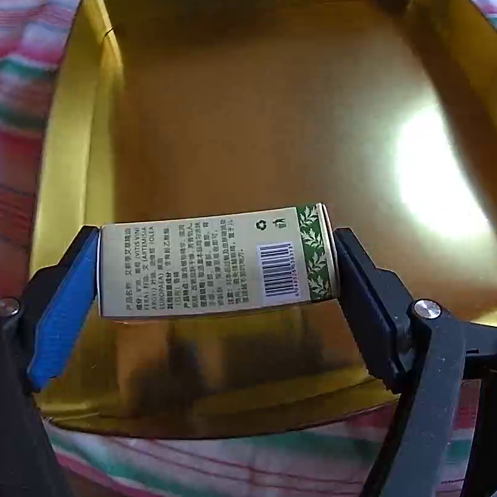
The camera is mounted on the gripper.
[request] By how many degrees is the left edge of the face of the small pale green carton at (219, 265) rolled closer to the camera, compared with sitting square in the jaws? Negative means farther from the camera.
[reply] -5
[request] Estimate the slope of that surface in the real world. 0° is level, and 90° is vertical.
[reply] 4°
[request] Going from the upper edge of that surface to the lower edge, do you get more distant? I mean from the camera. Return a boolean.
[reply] false
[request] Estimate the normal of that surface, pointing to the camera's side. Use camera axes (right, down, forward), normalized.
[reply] (0.01, -0.25, -0.97)
